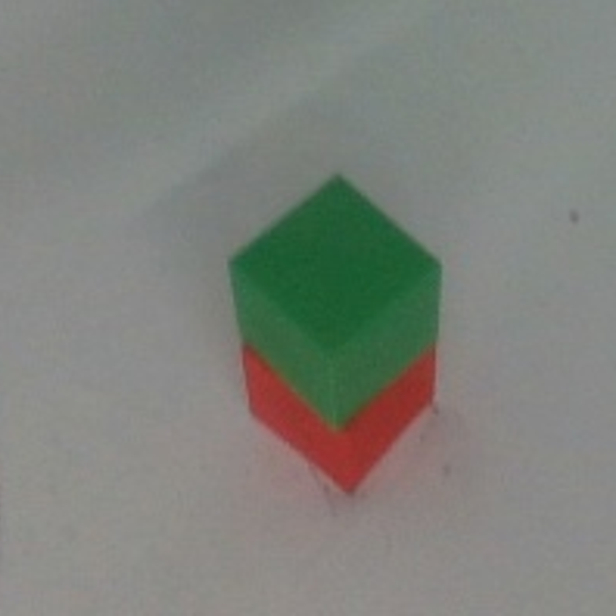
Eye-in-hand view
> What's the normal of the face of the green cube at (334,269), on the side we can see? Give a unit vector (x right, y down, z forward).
[-0.04, -0.45, -0.89]
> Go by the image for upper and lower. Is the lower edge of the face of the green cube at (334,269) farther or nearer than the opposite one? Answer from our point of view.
nearer
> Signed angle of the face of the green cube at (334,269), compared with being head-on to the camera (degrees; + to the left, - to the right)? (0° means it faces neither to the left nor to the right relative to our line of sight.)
2
